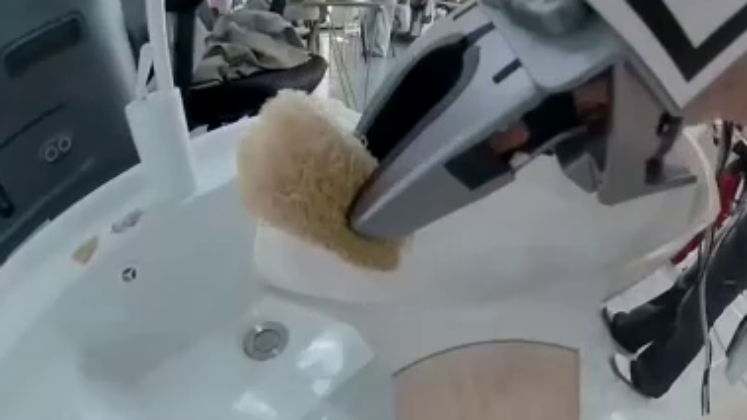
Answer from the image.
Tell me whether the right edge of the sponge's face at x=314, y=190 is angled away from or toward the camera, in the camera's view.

Away from the camera

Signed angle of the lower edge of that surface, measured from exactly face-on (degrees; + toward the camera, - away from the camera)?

-6

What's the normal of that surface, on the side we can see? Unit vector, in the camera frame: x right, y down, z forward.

[0.56, 0.16, -0.81]

